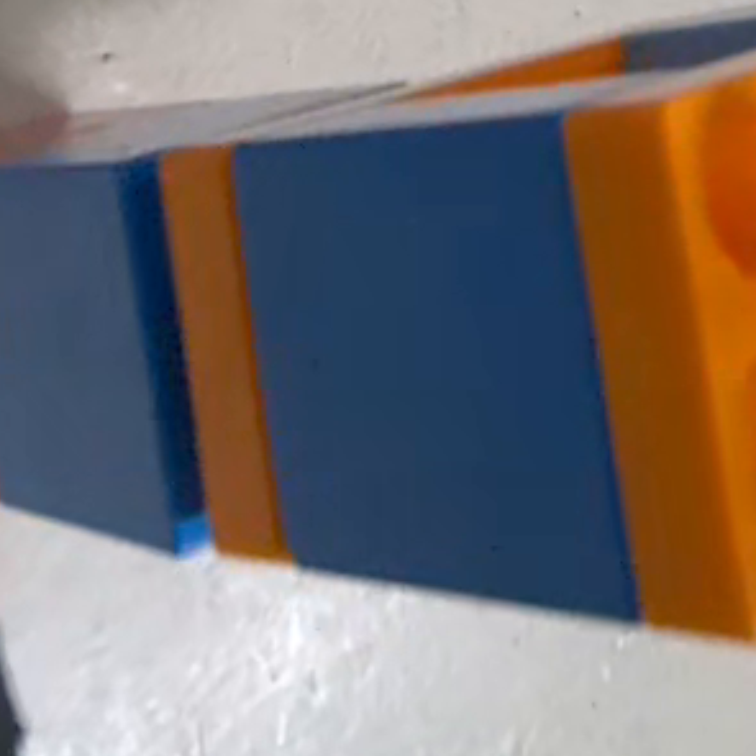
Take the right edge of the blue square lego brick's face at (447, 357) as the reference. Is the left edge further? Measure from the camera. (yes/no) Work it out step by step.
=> Normal (right, down, forward): [-0.75, 0.28, -0.60]
Result: yes
